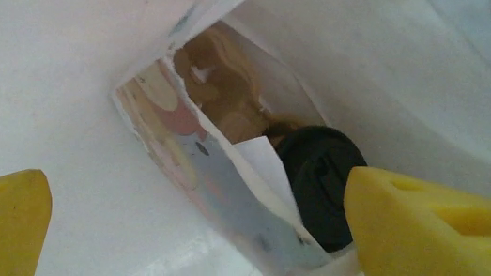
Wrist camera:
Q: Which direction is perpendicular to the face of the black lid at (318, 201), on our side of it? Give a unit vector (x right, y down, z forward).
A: [0.42, 0.08, -0.90]
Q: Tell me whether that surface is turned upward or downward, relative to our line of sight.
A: downward
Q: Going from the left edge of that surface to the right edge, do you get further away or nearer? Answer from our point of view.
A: further away
